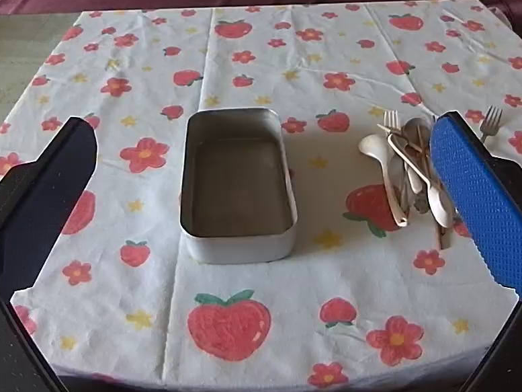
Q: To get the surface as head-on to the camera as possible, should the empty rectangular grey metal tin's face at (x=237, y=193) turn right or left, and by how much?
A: Turn it right by 4 degrees.
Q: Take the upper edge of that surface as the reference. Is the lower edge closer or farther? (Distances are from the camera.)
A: Closer.
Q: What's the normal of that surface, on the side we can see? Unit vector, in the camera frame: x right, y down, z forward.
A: (-0.02, -0.62, -0.78)
